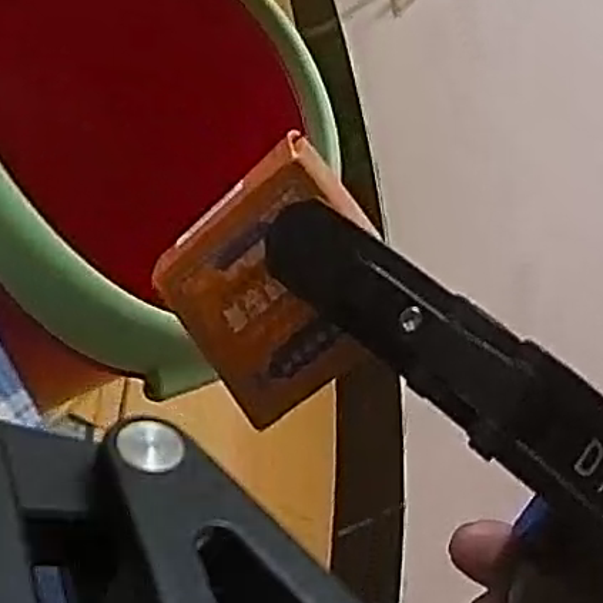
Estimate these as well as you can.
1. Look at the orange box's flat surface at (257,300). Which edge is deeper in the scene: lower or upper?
lower
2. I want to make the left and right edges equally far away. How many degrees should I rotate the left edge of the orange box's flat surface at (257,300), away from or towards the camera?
turn it towards the camera by 9°
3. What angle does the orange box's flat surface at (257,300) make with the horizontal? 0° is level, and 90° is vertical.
74°
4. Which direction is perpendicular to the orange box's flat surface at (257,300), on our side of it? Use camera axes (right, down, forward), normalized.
(-0.10, 0.27, -0.96)
